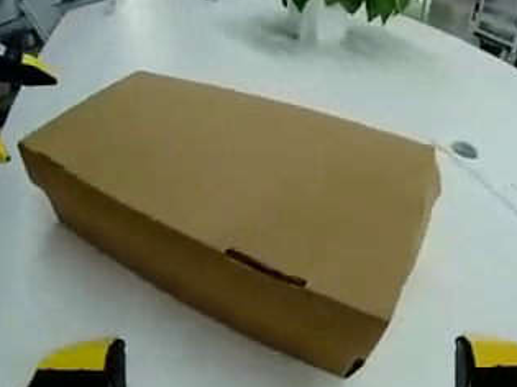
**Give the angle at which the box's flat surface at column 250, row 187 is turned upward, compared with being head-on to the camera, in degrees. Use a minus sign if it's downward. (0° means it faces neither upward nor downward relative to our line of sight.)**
50

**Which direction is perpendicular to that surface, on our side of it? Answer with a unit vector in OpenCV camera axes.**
[-0.01, -0.75, -0.66]

